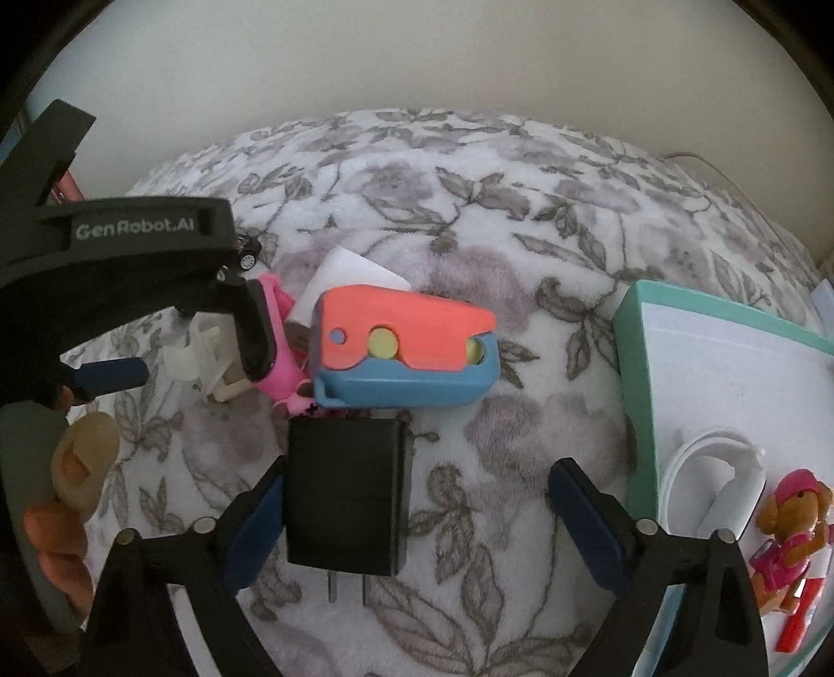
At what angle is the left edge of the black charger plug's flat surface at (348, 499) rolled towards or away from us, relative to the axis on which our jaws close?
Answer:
3° away
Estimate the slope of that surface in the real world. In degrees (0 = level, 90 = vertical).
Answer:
10°
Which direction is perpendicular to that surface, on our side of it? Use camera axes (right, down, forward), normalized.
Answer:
x=-0.06, y=-0.37, z=-0.93
